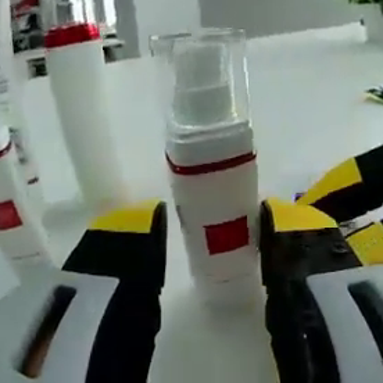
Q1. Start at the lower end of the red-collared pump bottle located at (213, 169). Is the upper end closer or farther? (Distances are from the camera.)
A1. closer

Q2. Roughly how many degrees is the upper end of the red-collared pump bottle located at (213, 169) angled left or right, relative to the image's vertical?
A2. left by 7 deg

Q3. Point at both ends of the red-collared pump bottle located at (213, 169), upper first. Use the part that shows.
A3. (196, 30) and (231, 305)

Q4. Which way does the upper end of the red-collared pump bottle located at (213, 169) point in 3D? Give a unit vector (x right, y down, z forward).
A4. (-0.13, -0.84, -0.52)

